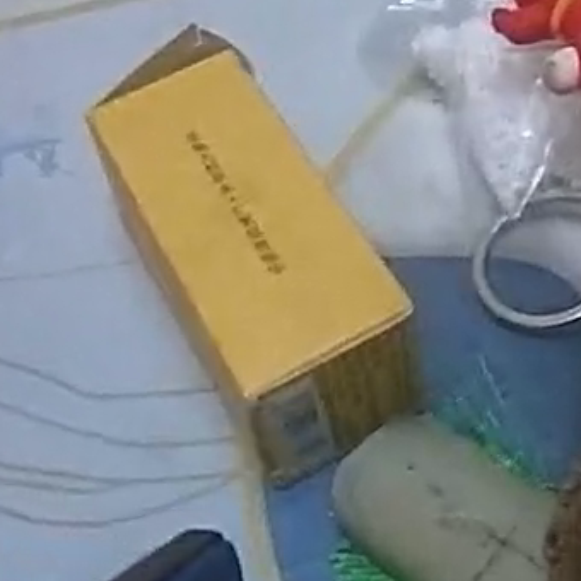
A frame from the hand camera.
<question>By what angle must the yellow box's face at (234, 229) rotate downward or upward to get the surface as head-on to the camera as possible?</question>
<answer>Turn it down by 38 degrees.</answer>
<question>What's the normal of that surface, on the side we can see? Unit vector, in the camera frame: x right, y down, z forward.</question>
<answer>(-0.12, -0.57, -0.81)</answer>
